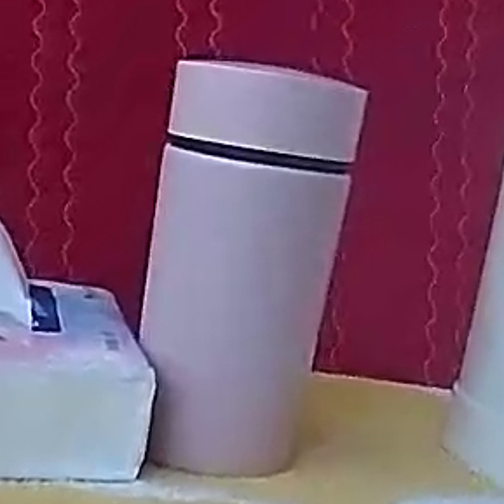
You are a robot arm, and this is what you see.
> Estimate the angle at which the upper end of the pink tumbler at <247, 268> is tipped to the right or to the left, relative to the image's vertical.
10° right
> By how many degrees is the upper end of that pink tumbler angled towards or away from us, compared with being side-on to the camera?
12° towards
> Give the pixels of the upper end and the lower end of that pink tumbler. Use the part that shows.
<283, 68> and <212, 474>
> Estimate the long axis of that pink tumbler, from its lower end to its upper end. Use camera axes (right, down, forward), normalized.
(0.16, -0.97, -0.19)
